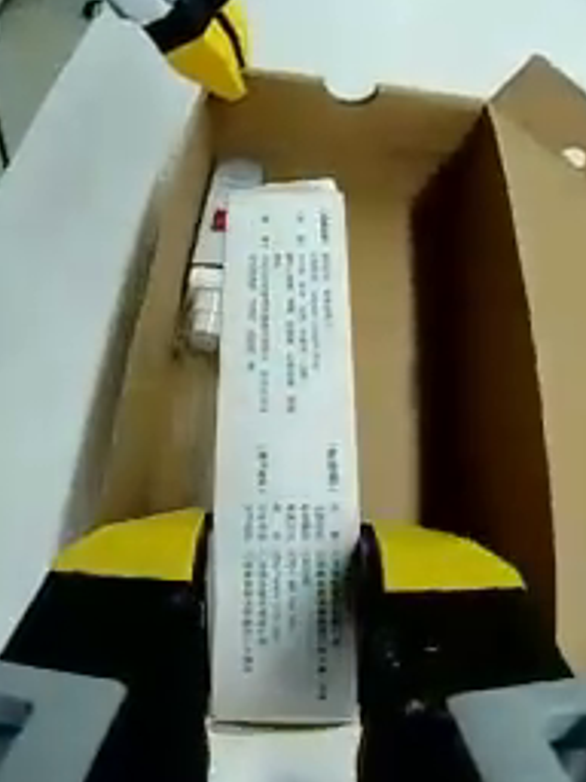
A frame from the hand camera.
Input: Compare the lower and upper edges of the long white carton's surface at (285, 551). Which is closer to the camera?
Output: the lower edge
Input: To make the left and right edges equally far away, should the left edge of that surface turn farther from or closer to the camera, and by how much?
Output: turn it closer to the camera by 5 degrees
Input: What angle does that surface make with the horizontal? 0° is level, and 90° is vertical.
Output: 12 degrees
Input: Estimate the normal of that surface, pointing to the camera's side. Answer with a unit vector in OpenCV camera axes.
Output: x=-0.08, y=-0.52, z=-0.85
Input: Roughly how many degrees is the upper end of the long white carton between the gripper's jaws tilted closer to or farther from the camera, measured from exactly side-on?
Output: farther from the camera by 29 degrees
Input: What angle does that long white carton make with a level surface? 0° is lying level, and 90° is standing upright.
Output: 5 degrees
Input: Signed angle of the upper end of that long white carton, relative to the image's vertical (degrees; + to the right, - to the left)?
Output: 2
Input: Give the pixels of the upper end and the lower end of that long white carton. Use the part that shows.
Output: (298, 180) and (274, 725)
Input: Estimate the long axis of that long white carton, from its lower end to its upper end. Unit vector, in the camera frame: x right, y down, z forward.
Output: x=0.03, y=-0.87, z=0.49
